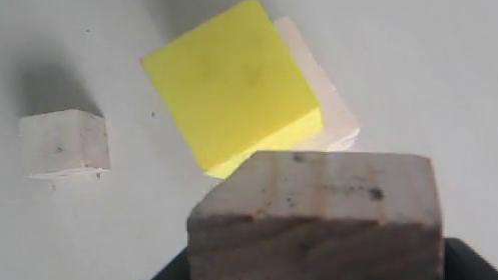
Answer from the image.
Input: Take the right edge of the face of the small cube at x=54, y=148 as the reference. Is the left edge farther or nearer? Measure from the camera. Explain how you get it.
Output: Normal (right, down, forward): [-0.16, -0.13, -0.98]
Result: Farther.
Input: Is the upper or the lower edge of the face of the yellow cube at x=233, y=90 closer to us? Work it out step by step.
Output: Normal (right, down, forward): [-0.16, -0.12, -0.98]
Result: Lower.
